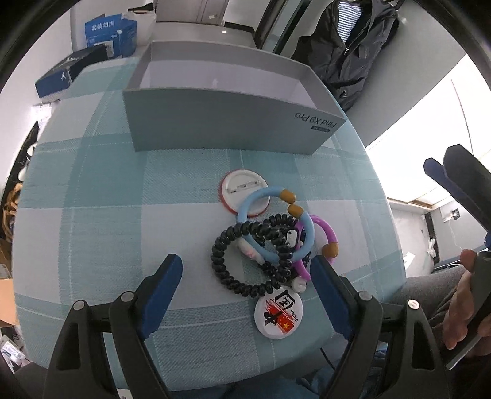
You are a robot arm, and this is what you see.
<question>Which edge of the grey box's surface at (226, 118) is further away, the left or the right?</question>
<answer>the right edge</answer>
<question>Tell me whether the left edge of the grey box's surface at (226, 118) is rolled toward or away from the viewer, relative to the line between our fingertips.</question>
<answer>toward the viewer</answer>
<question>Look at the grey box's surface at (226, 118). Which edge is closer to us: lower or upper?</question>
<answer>the upper edge</answer>
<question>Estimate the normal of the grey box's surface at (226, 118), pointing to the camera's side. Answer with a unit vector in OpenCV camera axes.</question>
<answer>(0.18, 0.92, -0.35)</answer>
